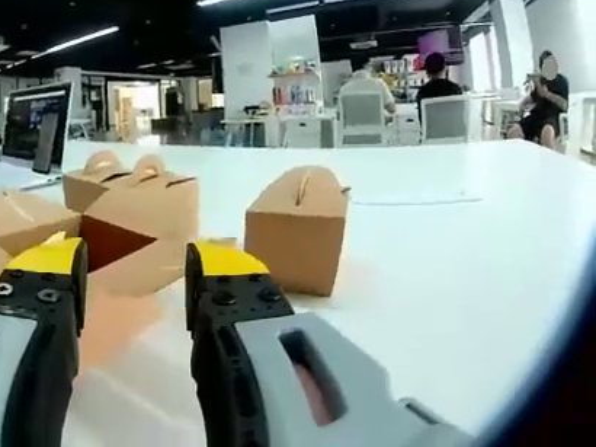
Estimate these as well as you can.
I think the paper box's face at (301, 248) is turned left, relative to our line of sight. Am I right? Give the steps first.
Normal (right, down, forward): [-0.22, 0.36, -0.91]
Result: yes
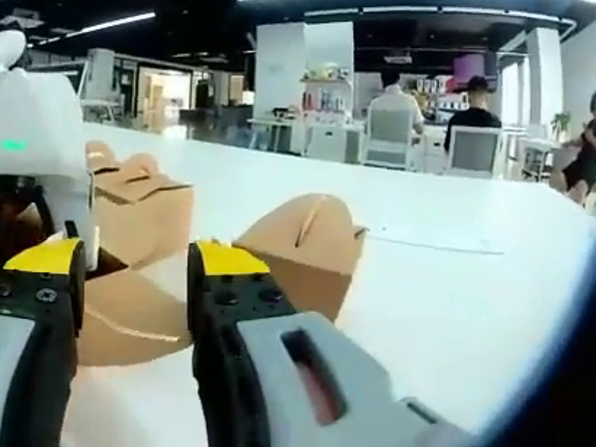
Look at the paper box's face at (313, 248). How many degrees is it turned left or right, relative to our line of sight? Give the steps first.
Normal (right, down, forward): [0.02, -0.72, -0.70]
Result: right by 5 degrees
